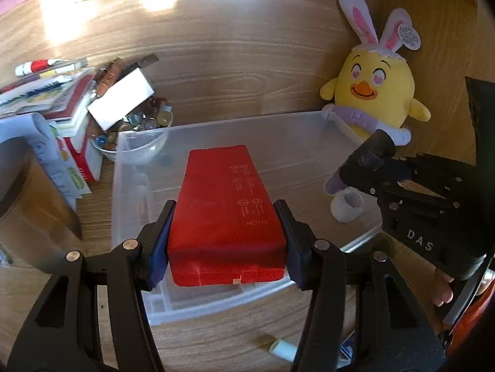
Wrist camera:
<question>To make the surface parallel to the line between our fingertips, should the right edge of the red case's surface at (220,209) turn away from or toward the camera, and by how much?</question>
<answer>turn it 2 degrees away from the camera</answer>
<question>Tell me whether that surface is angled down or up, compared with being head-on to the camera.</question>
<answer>up</answer>
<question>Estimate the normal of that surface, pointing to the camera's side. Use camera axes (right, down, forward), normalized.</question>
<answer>(0.03, -0.84, -0.54)</answer>
